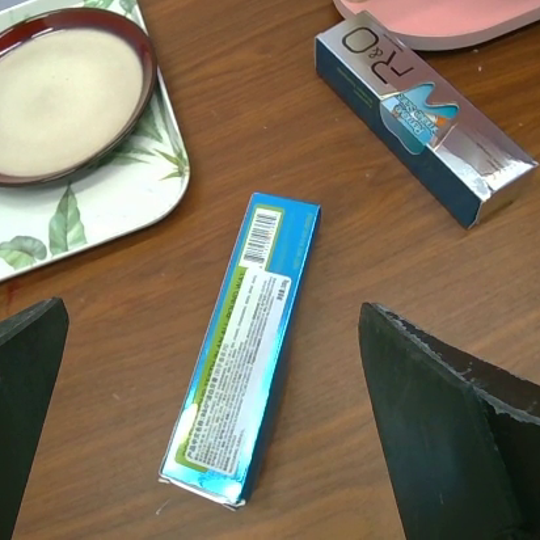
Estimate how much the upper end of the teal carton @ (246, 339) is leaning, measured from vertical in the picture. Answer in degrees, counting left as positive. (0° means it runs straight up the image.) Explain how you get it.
Ends: upper (285, 196); lower (202, 497)
Result: -15
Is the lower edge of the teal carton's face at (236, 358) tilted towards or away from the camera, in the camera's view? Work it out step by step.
Normal (right, down, forward): x=-0.10, y=-0.36, z=-0.93
Result: Towards
